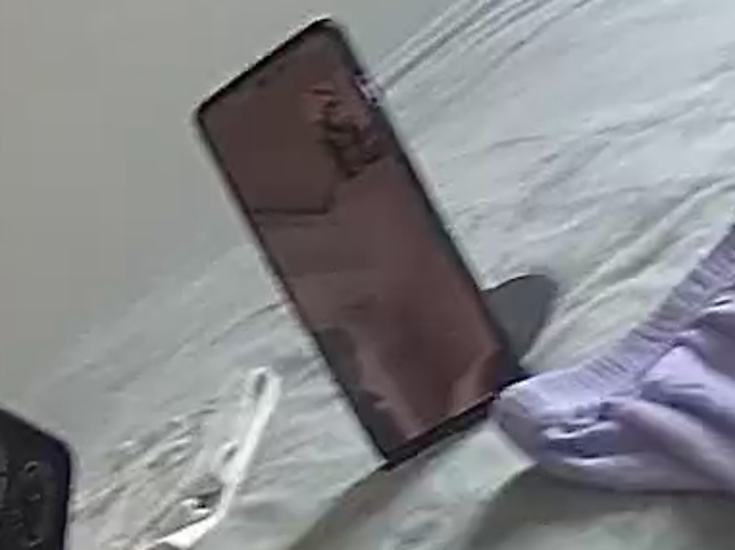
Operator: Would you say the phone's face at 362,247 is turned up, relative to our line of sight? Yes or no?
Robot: No
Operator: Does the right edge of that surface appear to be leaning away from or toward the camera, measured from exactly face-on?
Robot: Toward
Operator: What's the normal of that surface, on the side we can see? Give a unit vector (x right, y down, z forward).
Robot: x=-0.43, y=0.23, z=-0.87
